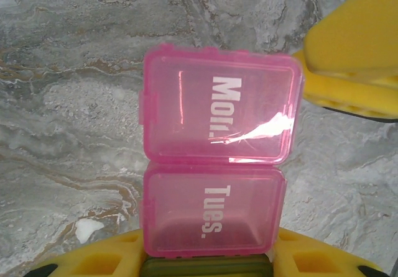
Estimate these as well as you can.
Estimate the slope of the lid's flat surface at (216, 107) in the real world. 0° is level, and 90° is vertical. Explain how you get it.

Normal (right, down, forward): [0.11, 0.24, -0.96]
Up: [0.33, -0.27, -0.90]
Result: 33°

